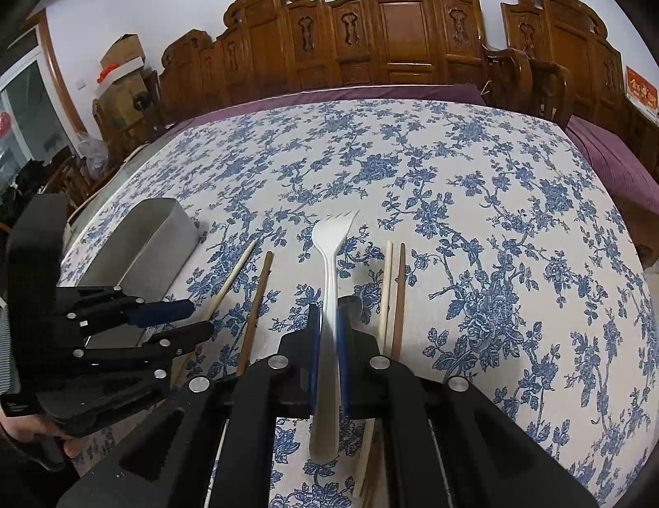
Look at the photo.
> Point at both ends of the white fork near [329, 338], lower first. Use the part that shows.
[325, 463] and [331, 210]
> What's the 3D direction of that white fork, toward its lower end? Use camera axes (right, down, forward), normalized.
[-0.02, 0.87, -0.49]
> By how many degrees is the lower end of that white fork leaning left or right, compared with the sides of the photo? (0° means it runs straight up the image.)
left by 1 deg
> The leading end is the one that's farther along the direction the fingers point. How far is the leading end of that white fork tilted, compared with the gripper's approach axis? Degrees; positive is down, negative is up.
-45
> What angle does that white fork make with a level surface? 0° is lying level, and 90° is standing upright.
10 deg
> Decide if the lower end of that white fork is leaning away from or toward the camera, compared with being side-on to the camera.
toward the camera
